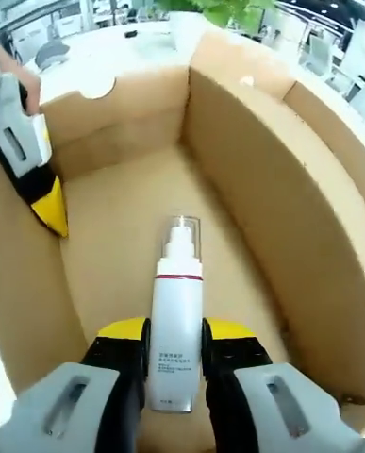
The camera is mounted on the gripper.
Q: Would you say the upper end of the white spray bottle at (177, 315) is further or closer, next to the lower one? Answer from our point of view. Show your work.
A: Ends: upper (180, 216); lower (171, 412)
Axis, lower to upper (right, down, forward): (0.01, -0.84, 0.55)
Result: Further
